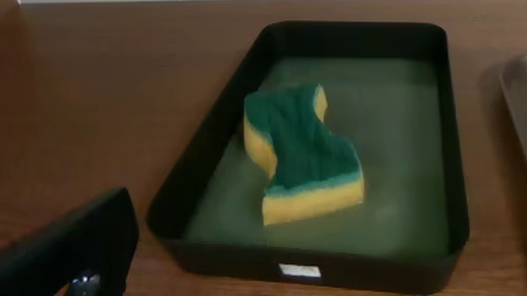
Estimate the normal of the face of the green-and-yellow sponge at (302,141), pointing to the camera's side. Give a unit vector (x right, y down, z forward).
[-0.16, -0.71, -0.69]
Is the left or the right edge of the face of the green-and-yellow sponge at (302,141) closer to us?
the right edge
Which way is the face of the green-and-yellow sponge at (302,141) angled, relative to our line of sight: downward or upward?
upward
